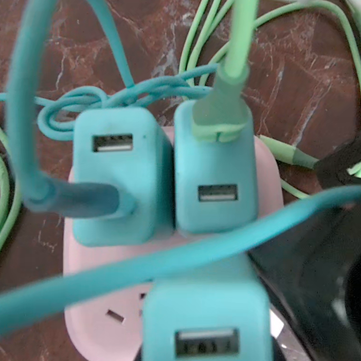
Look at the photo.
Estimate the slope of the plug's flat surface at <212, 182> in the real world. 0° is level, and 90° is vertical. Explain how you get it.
Normal (right, down, forward): [-0.01, -0.12, -0.99]
Up: [-0.05, -0.14, -0.99]
Result: 3°
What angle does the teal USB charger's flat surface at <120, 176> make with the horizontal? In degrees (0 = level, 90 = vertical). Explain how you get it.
Normal (right, down, forward): [-0.09, -0.13, -0.99]
Up: [-0.05, -0.14, -0.99]
Result: 2°
